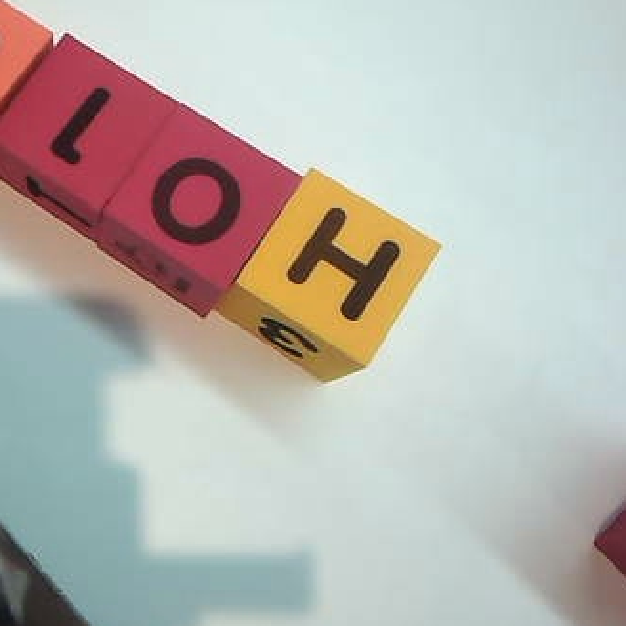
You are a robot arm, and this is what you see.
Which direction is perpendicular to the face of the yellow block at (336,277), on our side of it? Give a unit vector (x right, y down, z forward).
x=0.25, y=-0.17, z=-0.95
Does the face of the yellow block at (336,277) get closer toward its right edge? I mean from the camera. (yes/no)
no
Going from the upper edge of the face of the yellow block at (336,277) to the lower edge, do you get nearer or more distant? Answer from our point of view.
nearer
